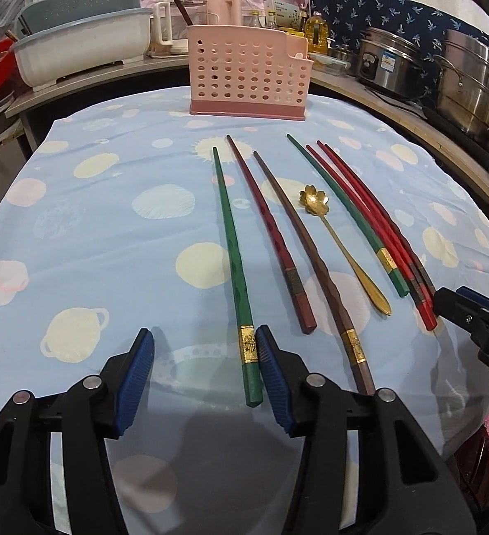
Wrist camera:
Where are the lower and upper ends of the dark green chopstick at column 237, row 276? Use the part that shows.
column 255, row 406 and column 214, row 147
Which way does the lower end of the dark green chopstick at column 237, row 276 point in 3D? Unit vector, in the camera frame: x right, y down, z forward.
x=0.15, y=0.78, z=-0.61
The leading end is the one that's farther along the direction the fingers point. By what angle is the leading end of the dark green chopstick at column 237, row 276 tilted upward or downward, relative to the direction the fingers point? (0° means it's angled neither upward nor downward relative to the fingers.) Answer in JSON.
{"direction": "up", "degrees": 36}
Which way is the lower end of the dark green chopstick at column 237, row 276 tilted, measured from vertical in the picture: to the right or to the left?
Right
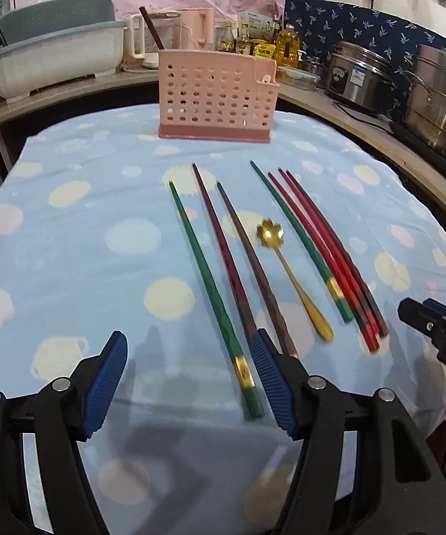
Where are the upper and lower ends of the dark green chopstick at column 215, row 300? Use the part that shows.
column 169, row 181 and column 259, row 418
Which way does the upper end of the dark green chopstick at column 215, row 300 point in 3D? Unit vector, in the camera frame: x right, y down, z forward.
x=-0.33, y=-0.75, z=0.57
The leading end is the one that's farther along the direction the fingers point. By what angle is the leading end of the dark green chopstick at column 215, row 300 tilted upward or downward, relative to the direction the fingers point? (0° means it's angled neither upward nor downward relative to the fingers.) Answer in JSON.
{"direction": "up", "degrees": 35}
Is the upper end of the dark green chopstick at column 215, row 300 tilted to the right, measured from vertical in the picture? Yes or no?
No
